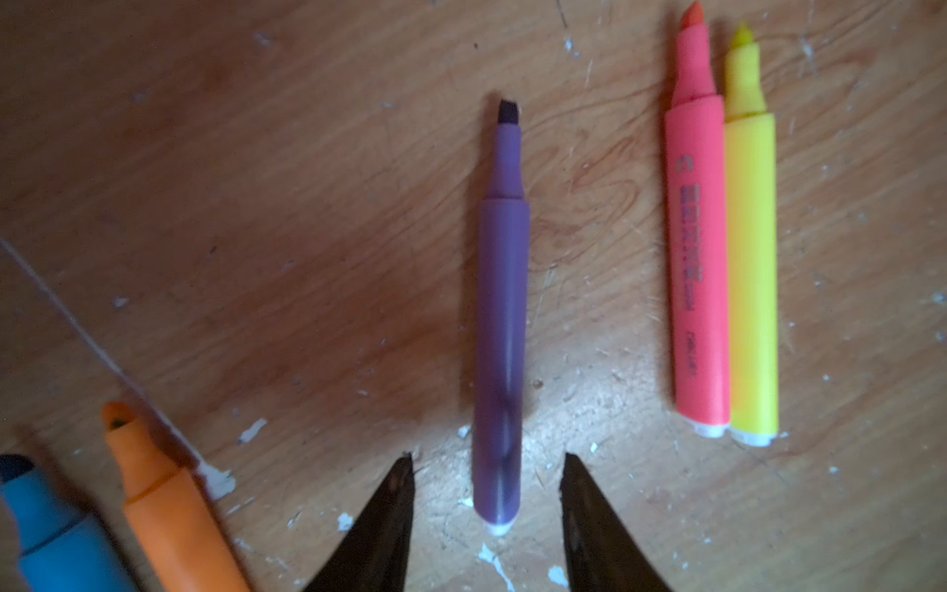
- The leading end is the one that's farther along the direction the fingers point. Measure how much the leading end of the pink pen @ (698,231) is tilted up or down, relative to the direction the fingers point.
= Up by 71 deg
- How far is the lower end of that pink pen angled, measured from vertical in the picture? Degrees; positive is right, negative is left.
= 1
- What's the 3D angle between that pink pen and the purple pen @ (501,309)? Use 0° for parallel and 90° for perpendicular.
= 9 deg
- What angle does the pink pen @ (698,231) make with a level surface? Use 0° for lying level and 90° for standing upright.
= 0 deg
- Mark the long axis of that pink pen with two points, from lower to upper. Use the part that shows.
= (703,436) and (692,3)
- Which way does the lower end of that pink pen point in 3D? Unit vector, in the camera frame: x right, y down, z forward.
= x=0.12, y=0.98, z=0.17
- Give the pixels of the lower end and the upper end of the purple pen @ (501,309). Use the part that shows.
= (494,535) and (507,100)
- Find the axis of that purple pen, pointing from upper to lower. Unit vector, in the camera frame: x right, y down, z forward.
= x=-0.02, y=0.99, z=0.13
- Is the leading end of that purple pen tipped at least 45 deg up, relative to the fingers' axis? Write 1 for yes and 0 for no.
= 1
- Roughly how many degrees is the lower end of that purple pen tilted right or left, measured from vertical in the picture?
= Left by 2 deg
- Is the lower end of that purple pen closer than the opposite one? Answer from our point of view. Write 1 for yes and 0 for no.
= 0
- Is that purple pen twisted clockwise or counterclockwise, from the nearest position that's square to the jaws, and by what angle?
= Clockwise by 2 deg
